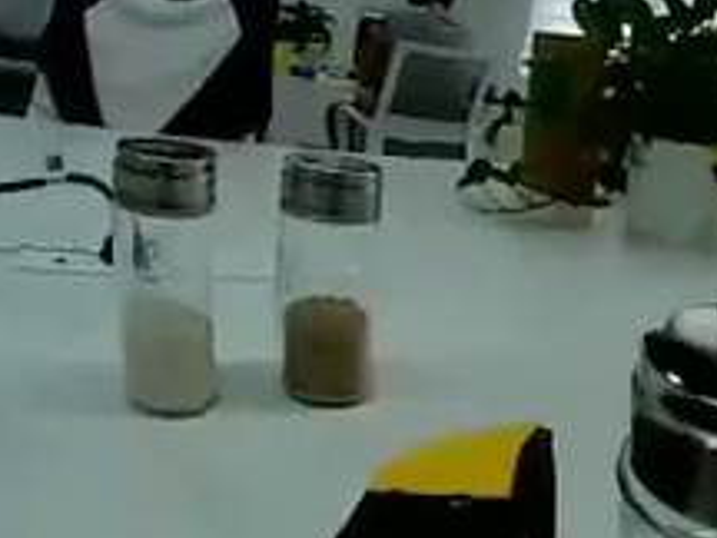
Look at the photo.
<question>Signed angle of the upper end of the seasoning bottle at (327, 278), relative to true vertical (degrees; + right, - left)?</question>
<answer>0</answer>
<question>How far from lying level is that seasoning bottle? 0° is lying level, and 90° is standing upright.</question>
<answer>90°</answer>
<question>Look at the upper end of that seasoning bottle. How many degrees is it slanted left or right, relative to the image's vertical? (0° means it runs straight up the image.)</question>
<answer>2° right</answer>
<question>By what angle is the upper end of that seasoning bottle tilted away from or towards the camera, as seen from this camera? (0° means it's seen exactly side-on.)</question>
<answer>19° towards the camera</answer>
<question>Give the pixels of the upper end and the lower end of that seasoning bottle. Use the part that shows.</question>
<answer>(336, 152) and (326, 404)</answer>
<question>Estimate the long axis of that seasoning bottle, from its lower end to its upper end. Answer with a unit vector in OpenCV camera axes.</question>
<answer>x=0.08, y=-0.95, z=-0.30</answer>
